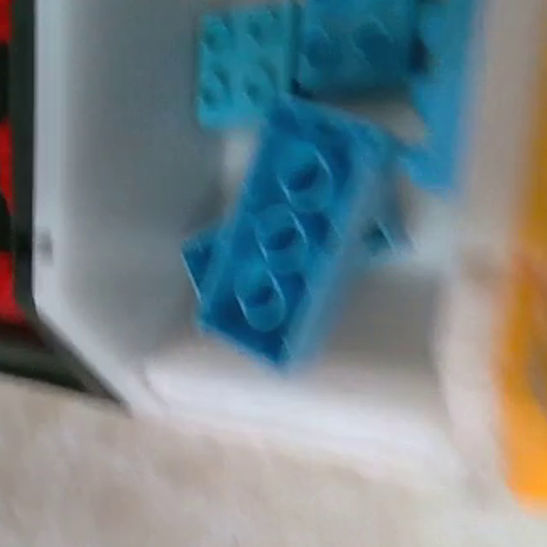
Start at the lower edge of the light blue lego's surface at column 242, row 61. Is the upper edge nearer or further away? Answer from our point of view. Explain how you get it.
Normal (right, down, forward): (-0.53, -0.10, -0.84)
Result: further away
